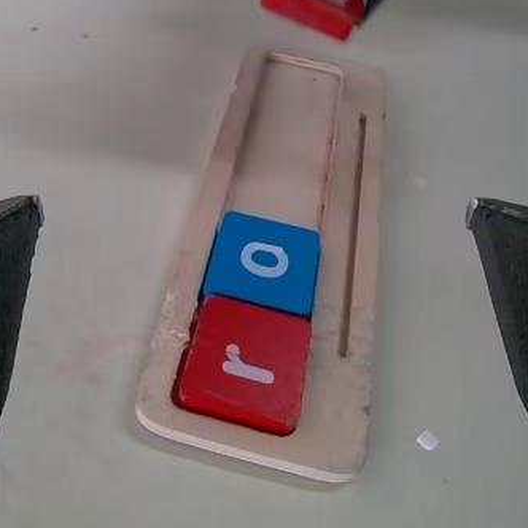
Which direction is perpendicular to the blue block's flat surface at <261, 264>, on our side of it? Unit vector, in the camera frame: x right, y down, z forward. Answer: x=0.15, y=-0.55, z=-0.82
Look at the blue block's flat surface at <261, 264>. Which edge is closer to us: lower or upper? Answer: the lower edge
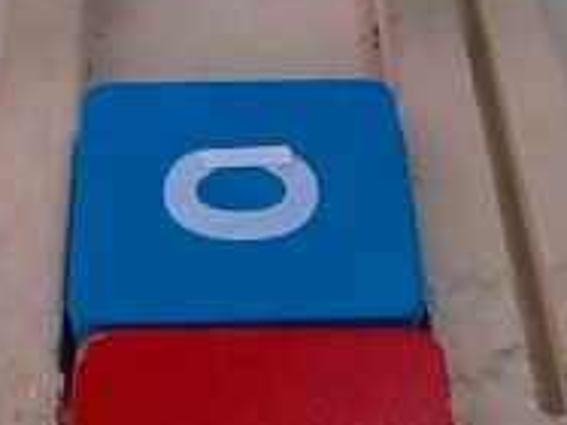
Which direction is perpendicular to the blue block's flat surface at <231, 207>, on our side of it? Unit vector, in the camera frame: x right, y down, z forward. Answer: x=0.03, y=-0.68, z=-0.73
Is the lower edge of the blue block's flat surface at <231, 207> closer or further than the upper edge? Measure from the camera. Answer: closer
